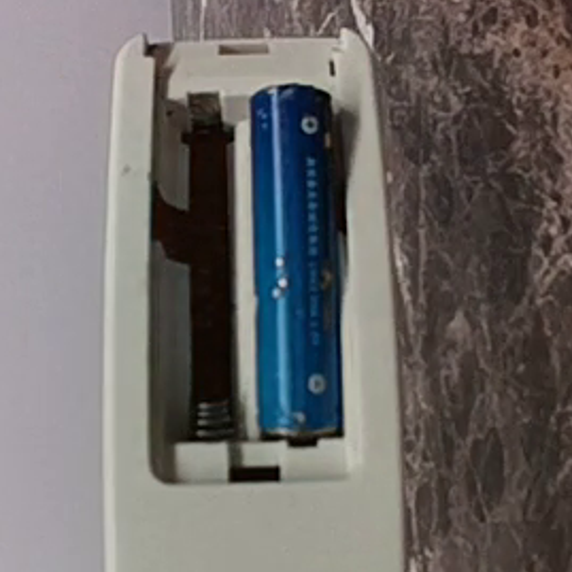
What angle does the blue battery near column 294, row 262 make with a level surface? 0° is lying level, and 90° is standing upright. 3°.
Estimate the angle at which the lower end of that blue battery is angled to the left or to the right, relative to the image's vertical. 3° to the right.
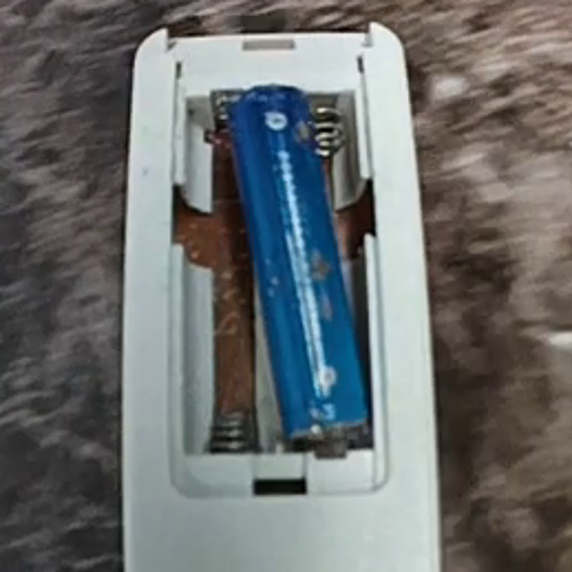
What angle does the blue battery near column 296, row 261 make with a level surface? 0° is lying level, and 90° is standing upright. 4°.
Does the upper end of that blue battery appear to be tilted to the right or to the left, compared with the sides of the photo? To the left.
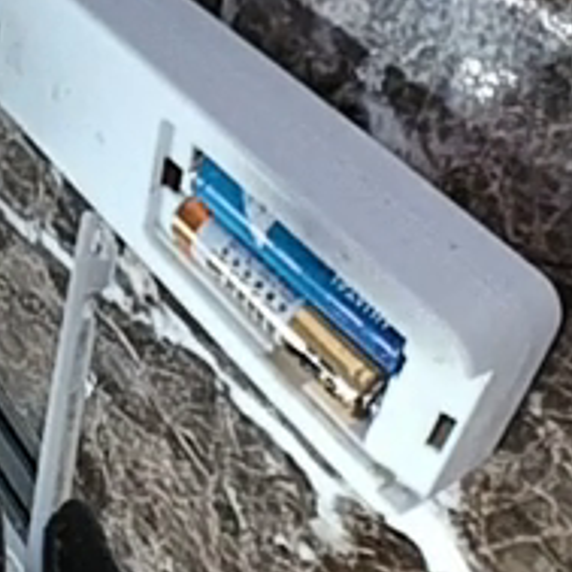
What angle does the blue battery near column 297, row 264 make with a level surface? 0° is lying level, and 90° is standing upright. 0°.
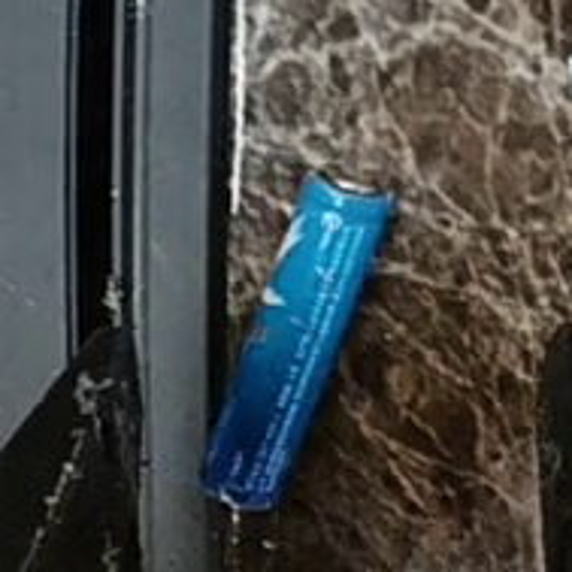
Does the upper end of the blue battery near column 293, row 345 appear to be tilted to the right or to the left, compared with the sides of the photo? To the right.
